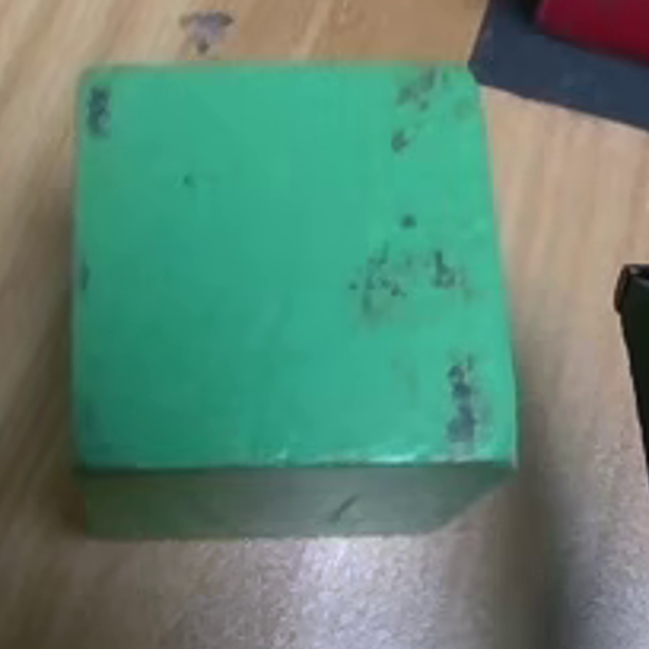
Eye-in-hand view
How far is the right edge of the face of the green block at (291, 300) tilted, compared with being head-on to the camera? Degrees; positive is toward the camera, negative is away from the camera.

-4

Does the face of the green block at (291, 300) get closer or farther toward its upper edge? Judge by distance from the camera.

Farther.

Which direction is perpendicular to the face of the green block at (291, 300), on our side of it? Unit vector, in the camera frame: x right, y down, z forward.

[0.09, -0.31, -0.95]

